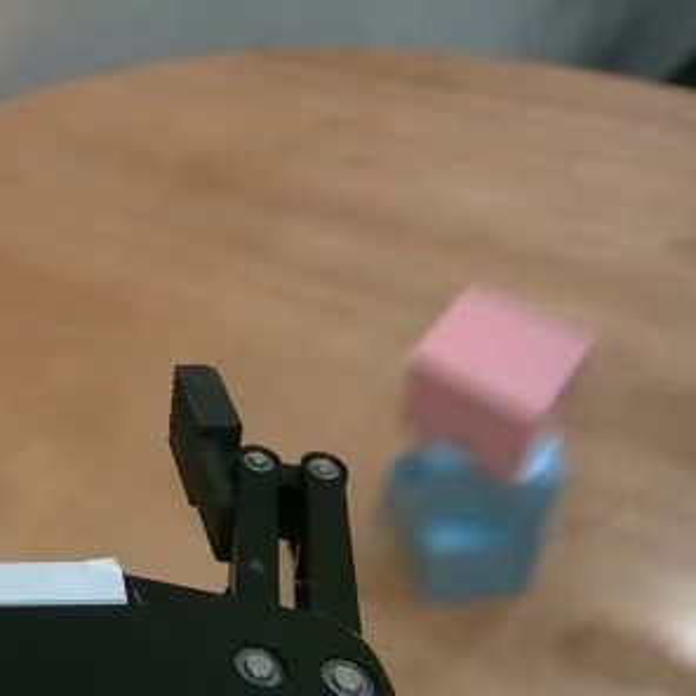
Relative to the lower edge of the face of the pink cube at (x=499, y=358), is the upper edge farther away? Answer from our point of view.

Yes.

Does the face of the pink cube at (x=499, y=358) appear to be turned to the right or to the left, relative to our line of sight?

Right.

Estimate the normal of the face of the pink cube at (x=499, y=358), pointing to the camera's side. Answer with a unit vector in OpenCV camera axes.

(0.09, -0.65, -0.76)

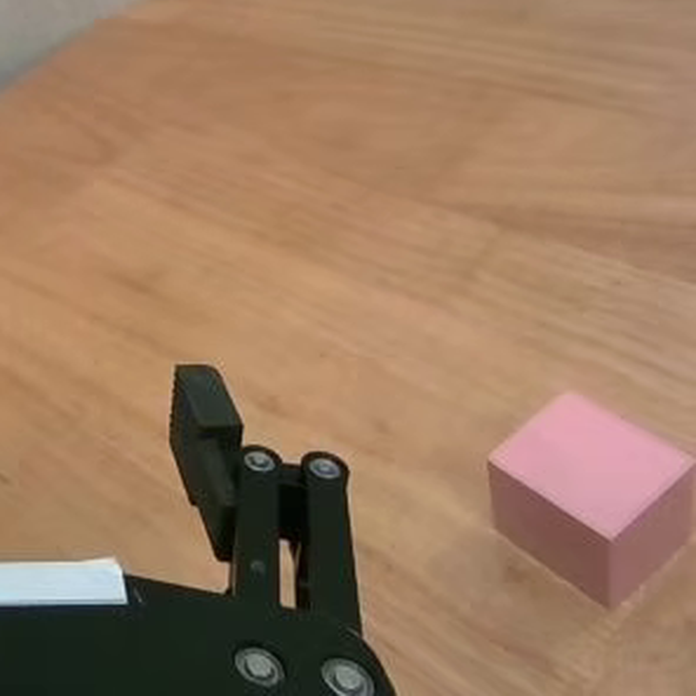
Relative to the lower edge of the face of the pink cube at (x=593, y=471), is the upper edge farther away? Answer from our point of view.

Yes.

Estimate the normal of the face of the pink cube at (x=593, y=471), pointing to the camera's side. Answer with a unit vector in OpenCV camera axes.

(-0.11, -0.67, -0.74)

